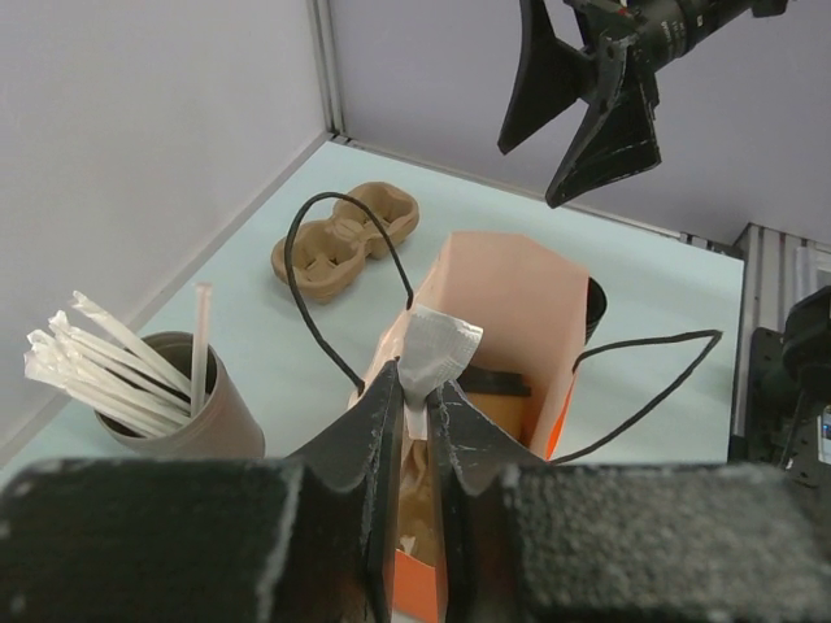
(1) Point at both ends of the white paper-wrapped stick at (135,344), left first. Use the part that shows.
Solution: (72,294) and (192,391)
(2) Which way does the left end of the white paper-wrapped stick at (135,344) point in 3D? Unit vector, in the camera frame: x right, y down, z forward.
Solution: (-0.48, -0.67, -0.56)
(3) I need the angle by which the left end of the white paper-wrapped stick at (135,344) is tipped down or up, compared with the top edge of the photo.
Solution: 39° up
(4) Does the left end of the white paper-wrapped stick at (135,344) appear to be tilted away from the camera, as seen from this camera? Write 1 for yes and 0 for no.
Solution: 0
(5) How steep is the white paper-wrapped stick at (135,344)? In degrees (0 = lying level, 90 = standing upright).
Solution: 59°
